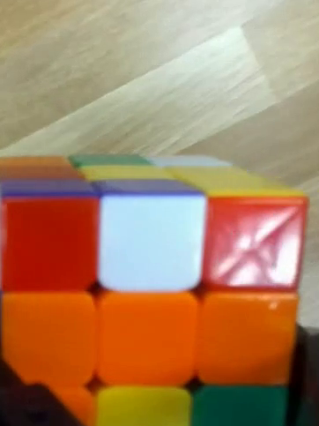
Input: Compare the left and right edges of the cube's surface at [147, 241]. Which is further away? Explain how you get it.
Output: Normal (right, down, forward): (0.24, 0.13, -0.96)
Result: the right edge
